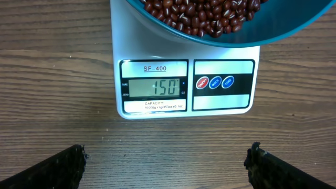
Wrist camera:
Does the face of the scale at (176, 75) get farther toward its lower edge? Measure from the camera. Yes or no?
yes
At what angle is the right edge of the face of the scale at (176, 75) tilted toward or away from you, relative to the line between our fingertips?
7° away
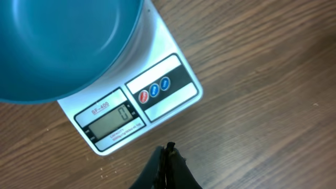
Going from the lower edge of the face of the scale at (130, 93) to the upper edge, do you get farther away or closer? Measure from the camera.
closer
